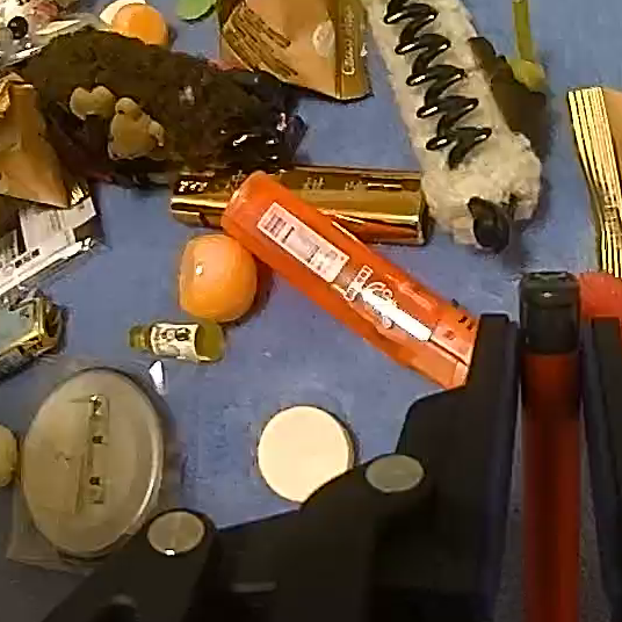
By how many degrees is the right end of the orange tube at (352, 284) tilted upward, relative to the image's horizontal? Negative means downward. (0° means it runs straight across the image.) -36
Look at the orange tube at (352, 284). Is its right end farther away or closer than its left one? Closer.
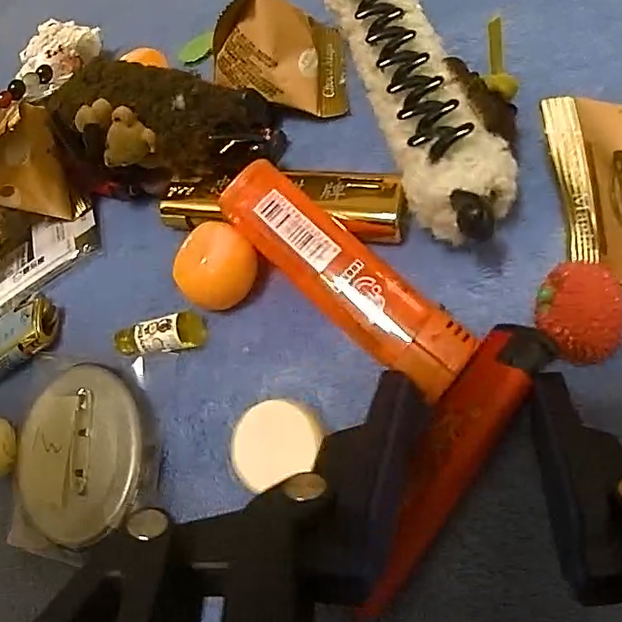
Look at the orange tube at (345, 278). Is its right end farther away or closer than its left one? Closer.
